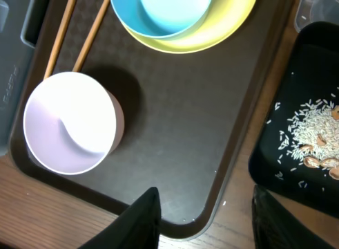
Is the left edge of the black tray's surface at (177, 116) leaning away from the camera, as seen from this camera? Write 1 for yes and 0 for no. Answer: 1
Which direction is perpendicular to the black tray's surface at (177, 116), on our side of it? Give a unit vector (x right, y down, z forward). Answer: (-0.27, 0.01, -0.96)
